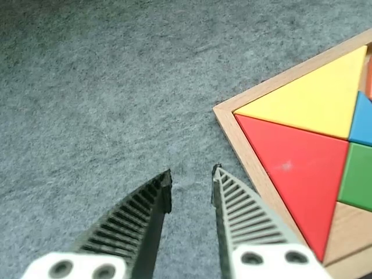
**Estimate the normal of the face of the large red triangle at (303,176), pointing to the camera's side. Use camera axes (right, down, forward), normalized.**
[-0.26, -0.36, -0.90]

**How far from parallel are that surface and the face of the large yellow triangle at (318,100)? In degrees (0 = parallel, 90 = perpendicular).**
2°

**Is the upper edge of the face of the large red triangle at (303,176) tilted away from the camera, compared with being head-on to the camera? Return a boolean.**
True

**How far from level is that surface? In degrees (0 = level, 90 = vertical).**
2°

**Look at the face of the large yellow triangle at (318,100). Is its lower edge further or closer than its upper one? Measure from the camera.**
Closer

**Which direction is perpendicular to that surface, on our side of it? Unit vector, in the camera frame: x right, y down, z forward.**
[-0.25, -0.38, -0.89]

